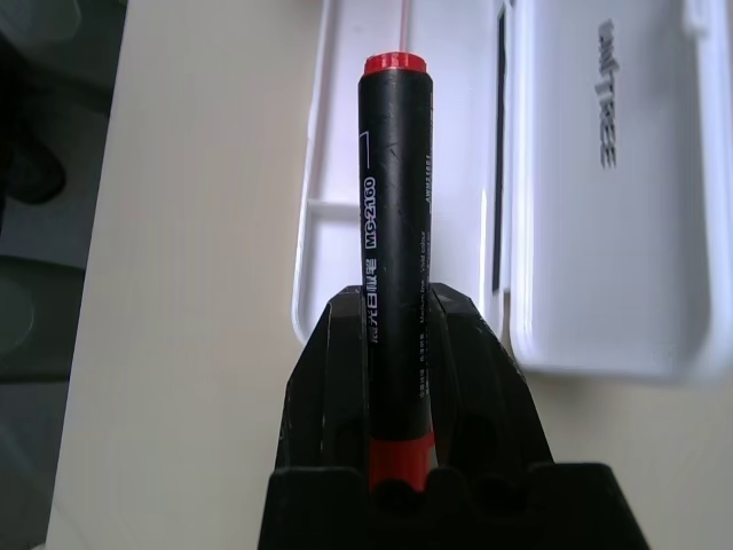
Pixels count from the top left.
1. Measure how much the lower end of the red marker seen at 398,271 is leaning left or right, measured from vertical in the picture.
0°
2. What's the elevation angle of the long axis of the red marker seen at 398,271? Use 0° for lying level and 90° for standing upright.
15°
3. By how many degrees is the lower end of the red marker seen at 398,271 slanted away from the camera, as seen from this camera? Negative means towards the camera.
6
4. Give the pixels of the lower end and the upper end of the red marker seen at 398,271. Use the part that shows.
399,489 and 396,51
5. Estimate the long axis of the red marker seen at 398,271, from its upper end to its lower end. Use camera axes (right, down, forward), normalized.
[0.01, 1.00, 0.09]
